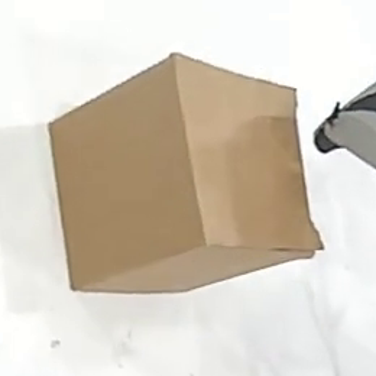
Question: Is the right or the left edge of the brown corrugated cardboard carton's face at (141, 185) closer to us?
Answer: right

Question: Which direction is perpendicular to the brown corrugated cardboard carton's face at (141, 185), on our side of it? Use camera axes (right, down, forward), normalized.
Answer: [-0.64, -0.10, -0.76]

